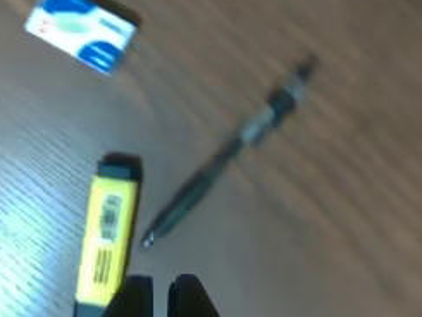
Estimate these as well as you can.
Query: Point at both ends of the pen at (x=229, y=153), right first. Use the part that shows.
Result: (x=320, y=63) and (x=139, y=243)
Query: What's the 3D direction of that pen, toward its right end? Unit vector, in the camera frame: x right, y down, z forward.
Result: (0.70, -0.70, -0.09)
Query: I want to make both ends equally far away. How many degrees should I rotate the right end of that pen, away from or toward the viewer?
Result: turn it away from the viewer by 4°
